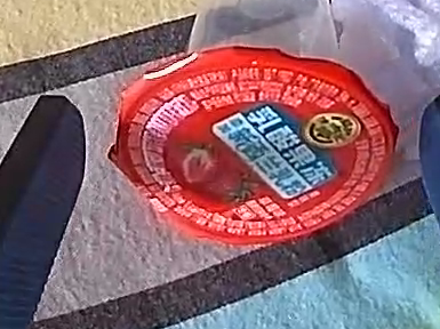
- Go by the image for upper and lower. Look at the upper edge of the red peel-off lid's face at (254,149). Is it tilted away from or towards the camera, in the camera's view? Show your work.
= Normal (right, down, forward): x=-0.01, y=0.72, z=-0.70
Result: Towards the camera
